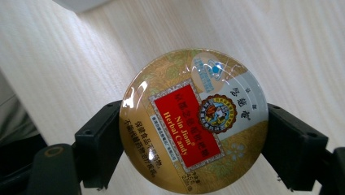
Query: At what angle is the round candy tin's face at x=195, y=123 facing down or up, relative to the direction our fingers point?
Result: 12° up
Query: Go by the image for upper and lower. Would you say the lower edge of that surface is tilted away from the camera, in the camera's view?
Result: yes
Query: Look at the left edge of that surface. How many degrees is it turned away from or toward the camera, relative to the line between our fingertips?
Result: 0°
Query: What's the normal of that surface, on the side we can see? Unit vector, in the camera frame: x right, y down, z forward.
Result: x=0.00, y=0.10, z=-0.99
